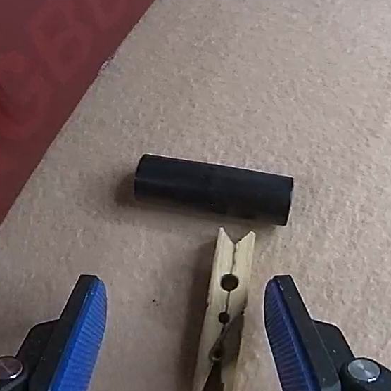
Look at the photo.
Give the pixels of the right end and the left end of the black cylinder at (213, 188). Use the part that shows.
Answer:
(291, 204) and (135, 172)
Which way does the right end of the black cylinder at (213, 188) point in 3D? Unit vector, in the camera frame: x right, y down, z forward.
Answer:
(0.97, 0.20, -0.14)
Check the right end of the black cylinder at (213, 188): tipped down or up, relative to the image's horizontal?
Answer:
down
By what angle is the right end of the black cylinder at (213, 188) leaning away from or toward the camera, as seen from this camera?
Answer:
toward the camera by 6°
